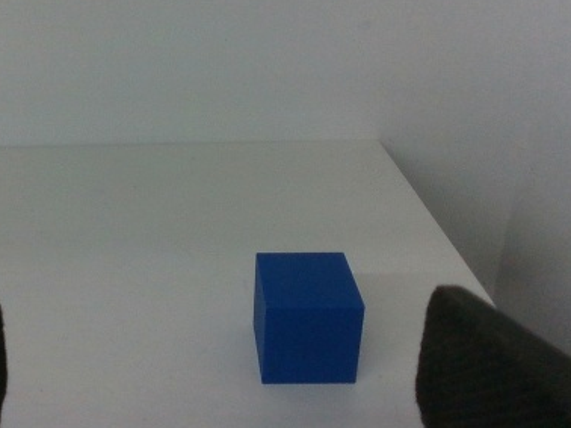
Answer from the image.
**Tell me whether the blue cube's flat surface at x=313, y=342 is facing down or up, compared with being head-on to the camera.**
Down.

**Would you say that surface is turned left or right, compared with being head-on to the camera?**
Right.

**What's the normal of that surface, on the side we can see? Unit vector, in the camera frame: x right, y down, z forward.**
(0.17, 0.54, -0.82)

